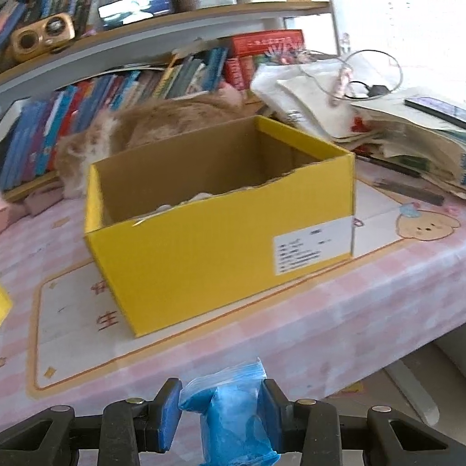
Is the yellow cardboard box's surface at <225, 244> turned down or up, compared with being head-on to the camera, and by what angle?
Down by 31°.
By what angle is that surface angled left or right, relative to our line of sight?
Right by 23°.
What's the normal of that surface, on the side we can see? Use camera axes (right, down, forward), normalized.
[0.35, 0.46, -0.82]
